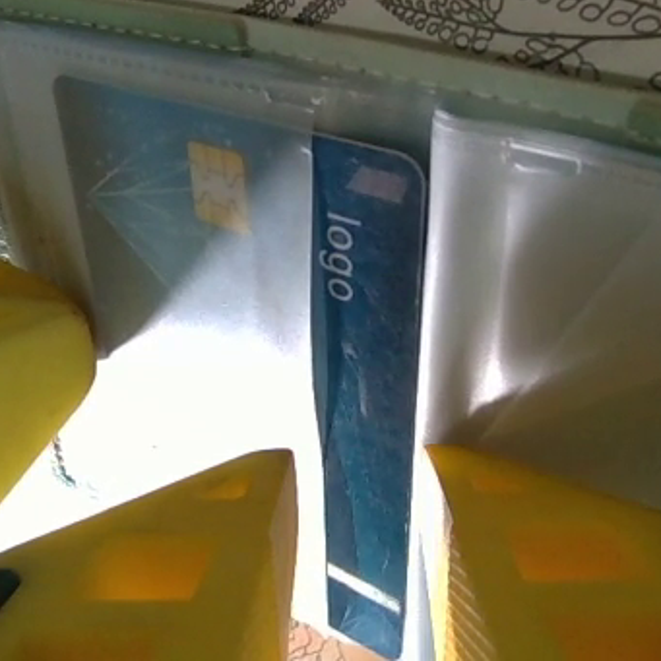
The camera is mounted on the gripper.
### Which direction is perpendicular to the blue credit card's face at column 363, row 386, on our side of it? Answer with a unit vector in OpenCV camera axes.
[-0.53, 0.55, -0.65]

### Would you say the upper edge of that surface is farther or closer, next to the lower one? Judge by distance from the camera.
closer

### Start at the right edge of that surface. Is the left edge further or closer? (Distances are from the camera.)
further

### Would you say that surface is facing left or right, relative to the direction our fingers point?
left

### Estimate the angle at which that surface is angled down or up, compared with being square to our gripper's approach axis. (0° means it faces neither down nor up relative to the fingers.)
down by 4°

